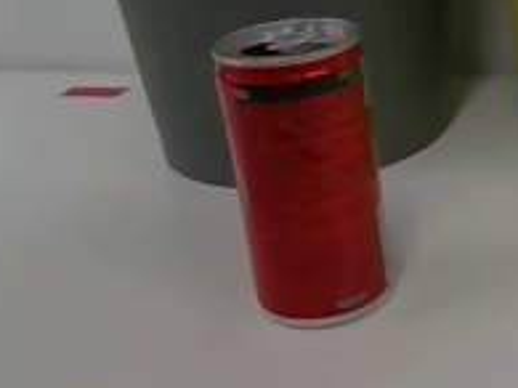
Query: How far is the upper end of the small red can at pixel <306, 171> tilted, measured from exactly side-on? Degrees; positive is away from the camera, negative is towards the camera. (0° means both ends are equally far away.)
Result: -24
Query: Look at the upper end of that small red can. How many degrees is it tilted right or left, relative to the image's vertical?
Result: 10 deg left
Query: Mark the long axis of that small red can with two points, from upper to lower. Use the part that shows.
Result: <279, 21> and <333, 323>
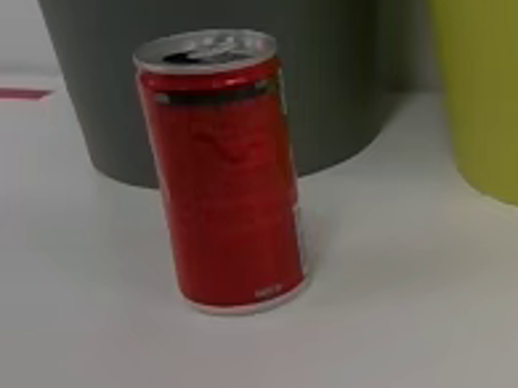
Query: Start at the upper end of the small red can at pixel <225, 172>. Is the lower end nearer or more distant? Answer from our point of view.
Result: more distant
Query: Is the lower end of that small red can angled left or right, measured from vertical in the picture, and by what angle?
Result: 8 deg right
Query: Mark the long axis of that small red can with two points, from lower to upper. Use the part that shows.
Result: <245, 311> and <204, 30>
